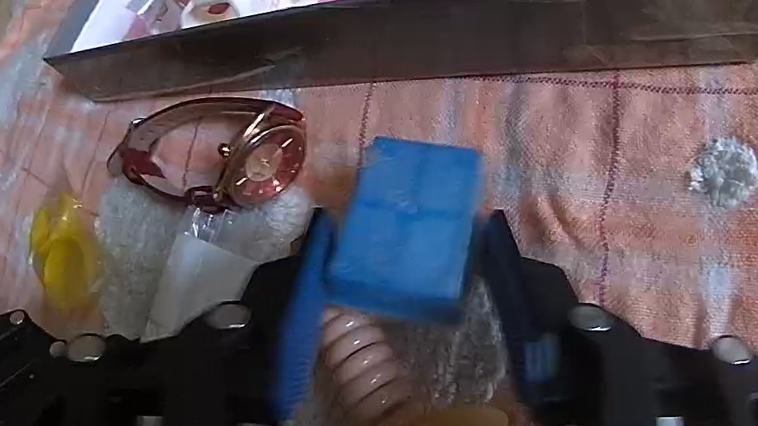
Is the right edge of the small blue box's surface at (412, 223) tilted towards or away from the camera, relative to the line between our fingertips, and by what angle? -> Towards the camera by 5 deg.
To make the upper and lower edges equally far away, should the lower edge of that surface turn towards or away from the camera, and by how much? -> Turn it away from the camera by 25 deg.
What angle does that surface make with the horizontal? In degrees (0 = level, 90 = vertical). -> 21 deg.
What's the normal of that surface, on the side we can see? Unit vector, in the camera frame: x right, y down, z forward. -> (-0.13, -0.44, -0.89)
